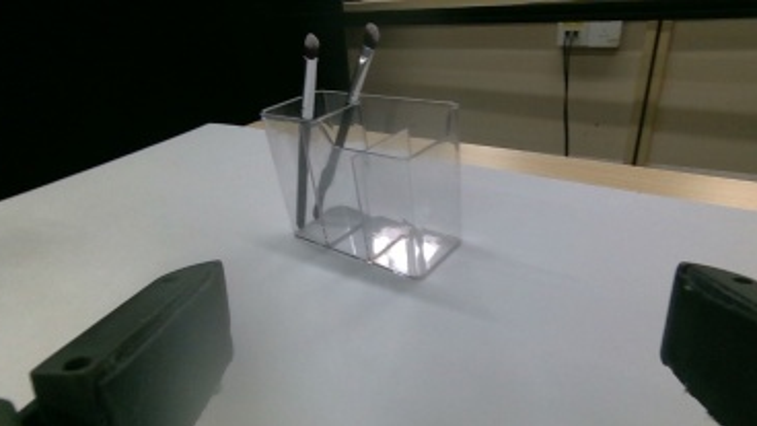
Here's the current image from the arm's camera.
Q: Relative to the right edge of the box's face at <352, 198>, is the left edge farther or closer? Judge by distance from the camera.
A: farther
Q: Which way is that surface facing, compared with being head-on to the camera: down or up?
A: down
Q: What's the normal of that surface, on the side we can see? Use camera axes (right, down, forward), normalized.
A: [-0.62, 0.45, -0.65]
